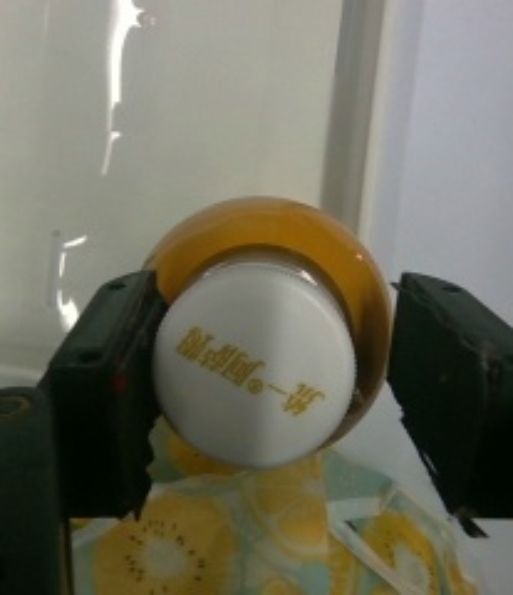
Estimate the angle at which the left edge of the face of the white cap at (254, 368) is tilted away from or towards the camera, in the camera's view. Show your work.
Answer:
Normal (right, down, forward): x=-0.06, y=0.17, z=-0.98
Result: away by 4 deg
